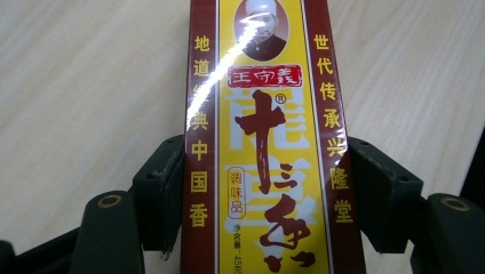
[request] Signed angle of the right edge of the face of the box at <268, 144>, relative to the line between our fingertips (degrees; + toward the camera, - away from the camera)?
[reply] 0
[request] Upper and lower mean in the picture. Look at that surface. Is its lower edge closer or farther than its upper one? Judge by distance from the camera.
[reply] closer
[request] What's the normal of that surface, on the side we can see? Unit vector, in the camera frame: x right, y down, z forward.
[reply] x=0.00, y=-0.30, z=-0.95
